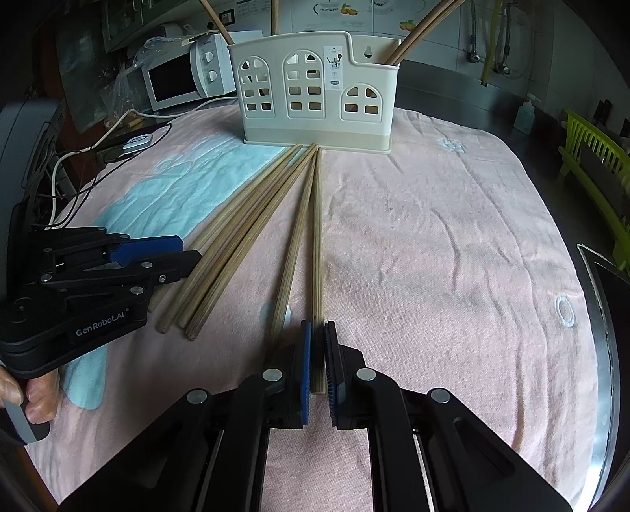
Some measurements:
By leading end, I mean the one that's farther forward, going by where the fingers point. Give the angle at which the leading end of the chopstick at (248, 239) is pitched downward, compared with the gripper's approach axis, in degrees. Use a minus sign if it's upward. -39
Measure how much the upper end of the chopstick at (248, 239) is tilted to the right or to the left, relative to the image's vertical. 34° right
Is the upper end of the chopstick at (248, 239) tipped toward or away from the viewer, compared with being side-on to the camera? Away
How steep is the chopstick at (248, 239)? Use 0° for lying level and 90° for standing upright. 0°
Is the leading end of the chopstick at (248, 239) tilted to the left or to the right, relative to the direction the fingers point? Right
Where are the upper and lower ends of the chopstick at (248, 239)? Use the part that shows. (317, 146) and (189, 338)
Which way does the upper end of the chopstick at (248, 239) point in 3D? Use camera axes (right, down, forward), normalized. [0.32, -0.74, 0.59]
